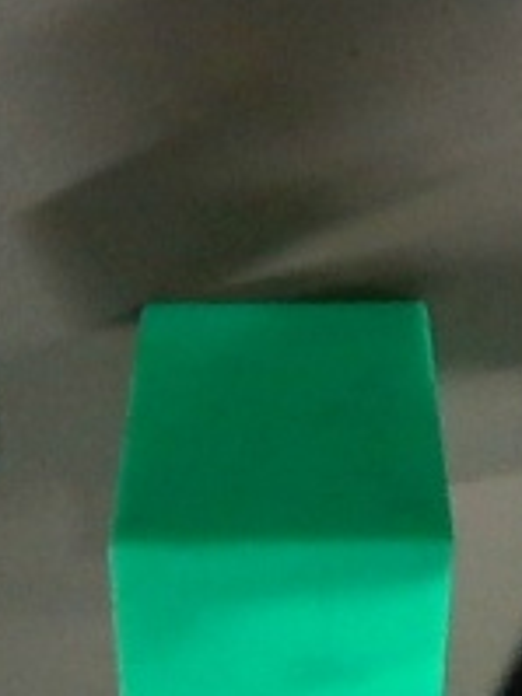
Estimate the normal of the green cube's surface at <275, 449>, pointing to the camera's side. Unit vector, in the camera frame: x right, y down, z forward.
(-0.04, -0.68, -0.73)
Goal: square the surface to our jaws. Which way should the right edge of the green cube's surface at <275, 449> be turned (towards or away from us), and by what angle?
turn it towards us by 1°
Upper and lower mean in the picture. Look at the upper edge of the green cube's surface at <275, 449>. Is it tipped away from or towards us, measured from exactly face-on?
away from us
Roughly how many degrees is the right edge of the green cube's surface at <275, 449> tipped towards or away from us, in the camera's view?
towards us by 2°
